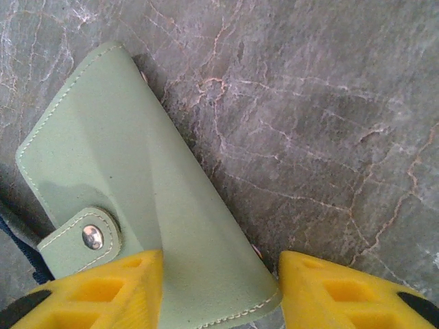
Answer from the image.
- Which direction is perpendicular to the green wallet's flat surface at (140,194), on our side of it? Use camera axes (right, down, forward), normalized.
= (-0.38, 0.13, -0.92)
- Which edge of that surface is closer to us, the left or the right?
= right
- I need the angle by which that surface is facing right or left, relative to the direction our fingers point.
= 23° left
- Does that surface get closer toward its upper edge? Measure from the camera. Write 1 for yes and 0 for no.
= 1
